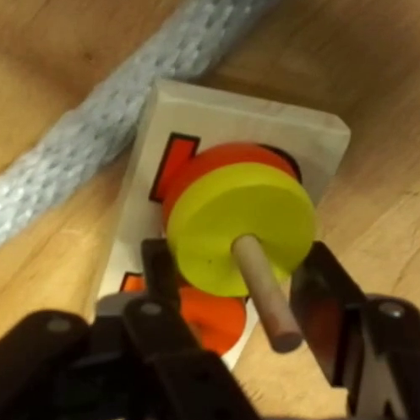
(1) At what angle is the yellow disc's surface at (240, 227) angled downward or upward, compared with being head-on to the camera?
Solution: downward by 32°
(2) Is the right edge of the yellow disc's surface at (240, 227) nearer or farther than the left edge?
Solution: farther
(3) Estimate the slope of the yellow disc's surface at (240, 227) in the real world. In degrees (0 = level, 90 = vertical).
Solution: 4°
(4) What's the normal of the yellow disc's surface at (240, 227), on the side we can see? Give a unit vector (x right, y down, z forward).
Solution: (0.20, 0.50, -0.85)
